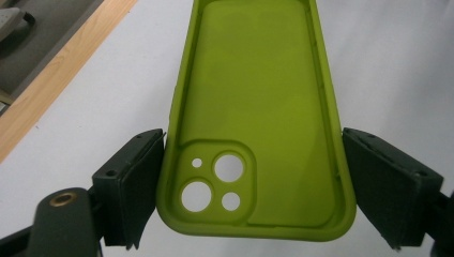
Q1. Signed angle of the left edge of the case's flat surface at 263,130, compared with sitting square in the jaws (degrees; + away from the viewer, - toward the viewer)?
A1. 2

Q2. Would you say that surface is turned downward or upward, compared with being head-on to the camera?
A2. up

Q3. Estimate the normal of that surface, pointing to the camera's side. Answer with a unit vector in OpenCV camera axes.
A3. x=-0.03, y=-0.47, z=-0.88

